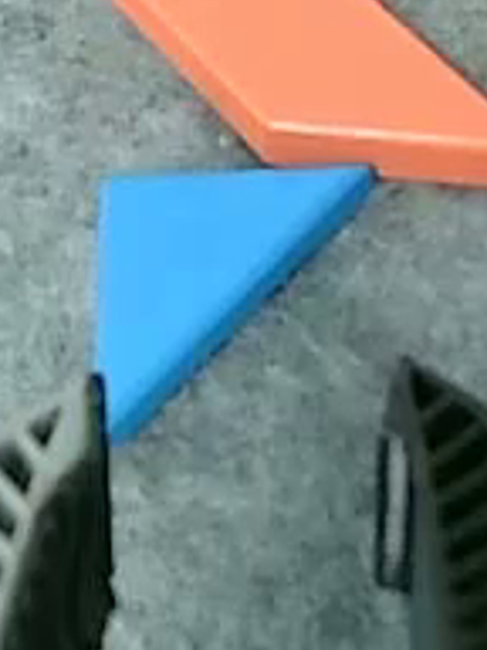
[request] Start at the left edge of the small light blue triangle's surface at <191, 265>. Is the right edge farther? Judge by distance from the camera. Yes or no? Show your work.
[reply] Normal (right, down, forward): x=-0.16, y=-0.38, z=-0.91
Result: no
